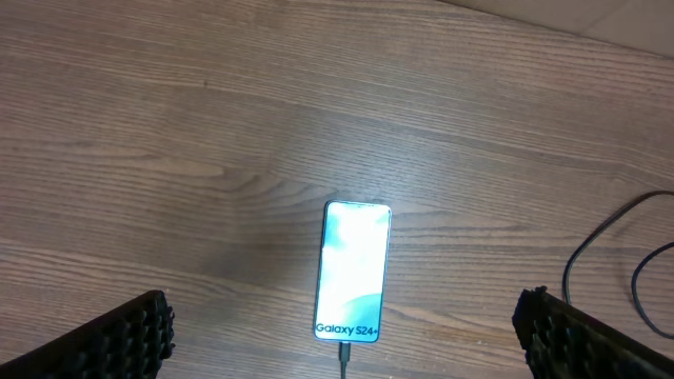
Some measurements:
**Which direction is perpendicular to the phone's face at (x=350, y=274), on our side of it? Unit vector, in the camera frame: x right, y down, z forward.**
(0.08, -0.04, -1.00)

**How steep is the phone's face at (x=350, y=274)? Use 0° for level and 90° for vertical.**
1 degree

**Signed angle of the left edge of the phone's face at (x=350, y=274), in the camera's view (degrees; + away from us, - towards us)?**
-7

